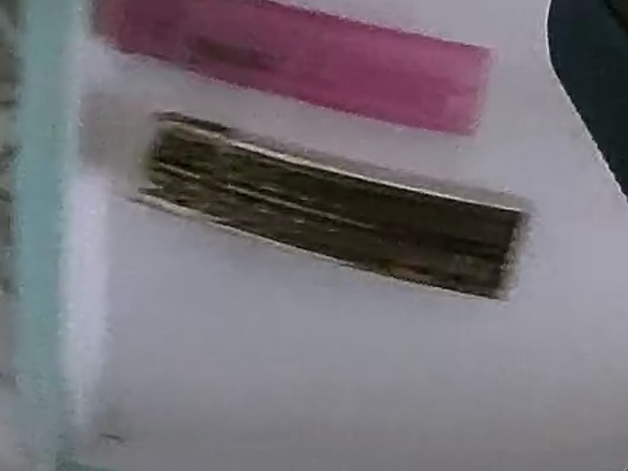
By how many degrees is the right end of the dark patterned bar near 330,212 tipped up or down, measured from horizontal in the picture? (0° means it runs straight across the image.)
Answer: Down by 16 degrees
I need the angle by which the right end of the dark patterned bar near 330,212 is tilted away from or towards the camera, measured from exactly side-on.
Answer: Towards the camera by 2 degrees
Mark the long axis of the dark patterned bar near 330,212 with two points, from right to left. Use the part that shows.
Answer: 518,258 and 144,149
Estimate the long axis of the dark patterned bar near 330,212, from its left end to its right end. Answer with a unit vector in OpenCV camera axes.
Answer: (0.95, 0.32, -0.04)
